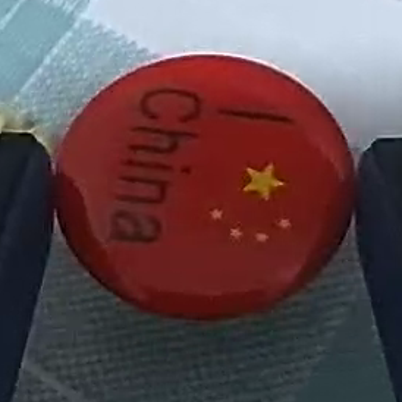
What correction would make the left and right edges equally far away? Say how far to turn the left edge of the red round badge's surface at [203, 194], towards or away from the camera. 0 deg
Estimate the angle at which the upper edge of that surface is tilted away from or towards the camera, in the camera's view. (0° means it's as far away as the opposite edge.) 24 deg away from the camera
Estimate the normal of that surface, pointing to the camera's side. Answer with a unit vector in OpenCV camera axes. (0.00, -0.40, -0.91)
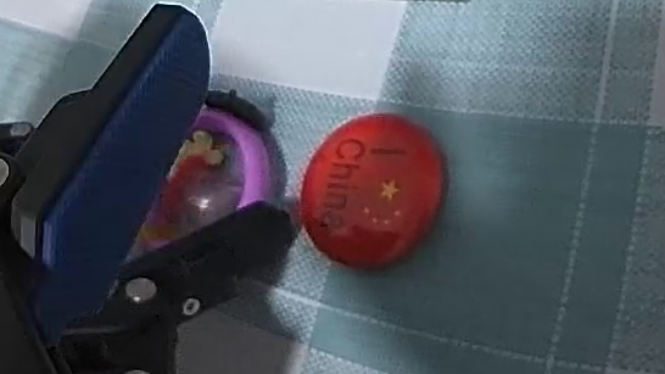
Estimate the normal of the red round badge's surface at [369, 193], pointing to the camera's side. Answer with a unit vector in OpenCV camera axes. (-0.56, -0.29, -0.78)
